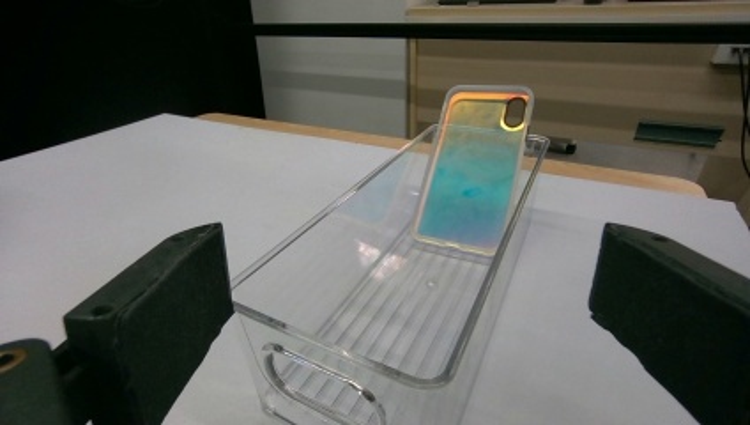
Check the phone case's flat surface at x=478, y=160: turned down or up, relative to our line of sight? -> Up.
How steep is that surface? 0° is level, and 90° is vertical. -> 43 deg.
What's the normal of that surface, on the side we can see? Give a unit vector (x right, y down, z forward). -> (-0.31, -0.34, -0.89)
